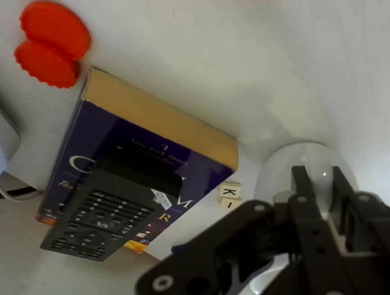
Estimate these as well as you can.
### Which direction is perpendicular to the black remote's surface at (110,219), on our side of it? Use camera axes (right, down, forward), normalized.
x=-0.15, y=0.75, z=-0.64

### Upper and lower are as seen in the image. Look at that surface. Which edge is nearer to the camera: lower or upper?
upper

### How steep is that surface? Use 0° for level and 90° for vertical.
0°

